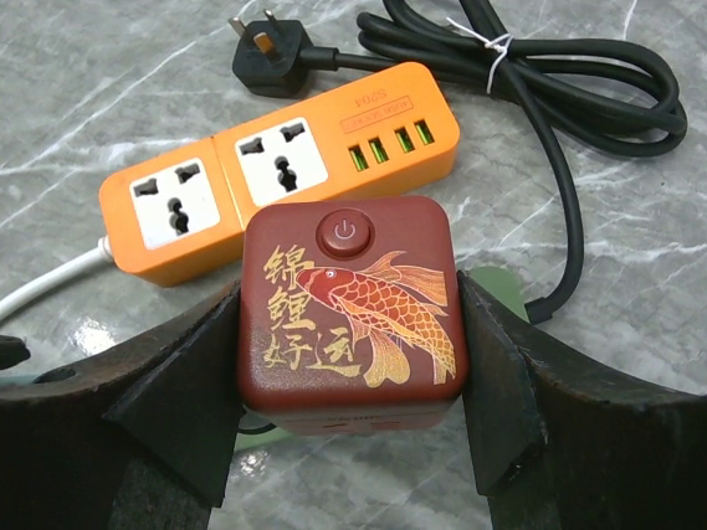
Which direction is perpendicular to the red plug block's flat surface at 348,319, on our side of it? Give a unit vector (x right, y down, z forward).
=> [-0.09, -0.29, -0.95]
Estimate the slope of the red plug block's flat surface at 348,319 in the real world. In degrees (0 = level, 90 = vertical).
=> 6 degrees
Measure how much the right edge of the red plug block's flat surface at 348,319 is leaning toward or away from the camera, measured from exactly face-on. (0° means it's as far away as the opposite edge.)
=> Toward the camera by 6 degrees
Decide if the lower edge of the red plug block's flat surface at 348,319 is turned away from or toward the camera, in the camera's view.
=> Toward the camera
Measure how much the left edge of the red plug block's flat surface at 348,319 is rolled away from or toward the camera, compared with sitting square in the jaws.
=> Away from the camera by 3 degrees
